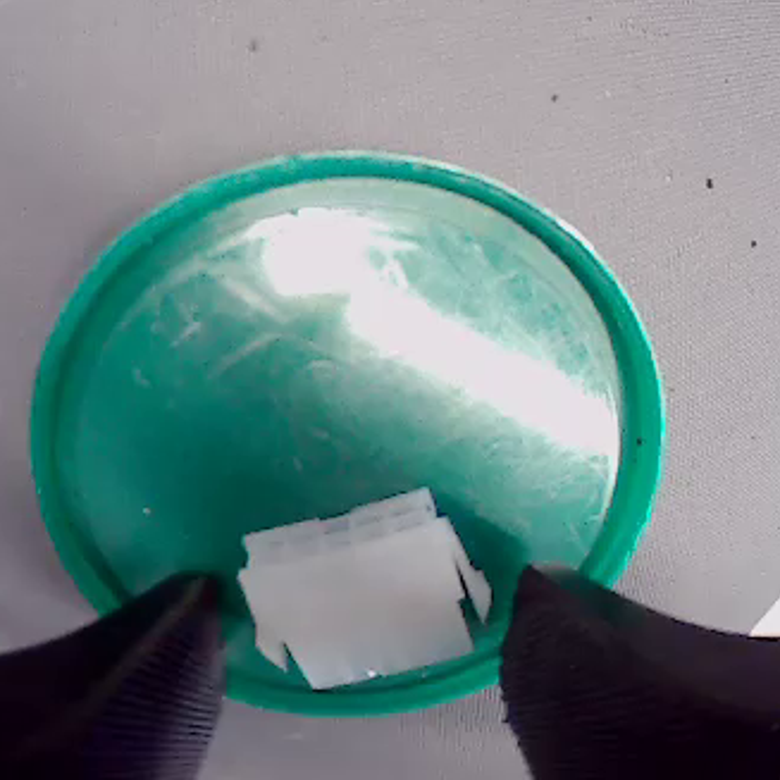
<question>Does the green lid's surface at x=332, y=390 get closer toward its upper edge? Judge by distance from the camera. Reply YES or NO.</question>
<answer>YES</answer>
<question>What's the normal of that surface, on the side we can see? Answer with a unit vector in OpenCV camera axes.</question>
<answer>(0.08, 0.23, -0.97)</answer>
